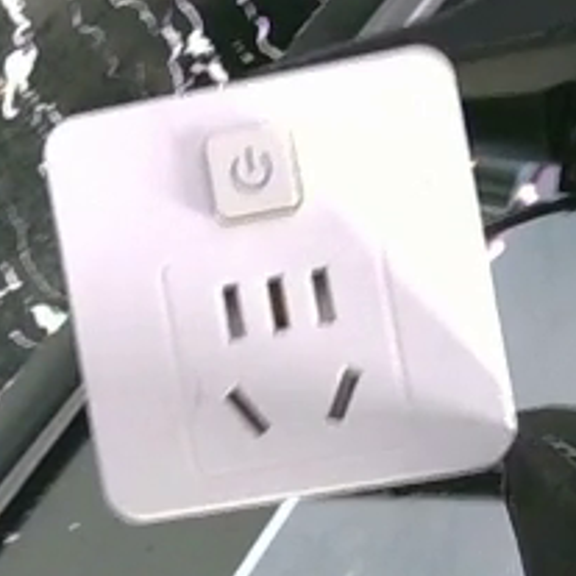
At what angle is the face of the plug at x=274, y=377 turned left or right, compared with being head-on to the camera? 2 deg left
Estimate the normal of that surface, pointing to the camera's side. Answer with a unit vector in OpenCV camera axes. x=-0.02, y=0.01, z=-1.00
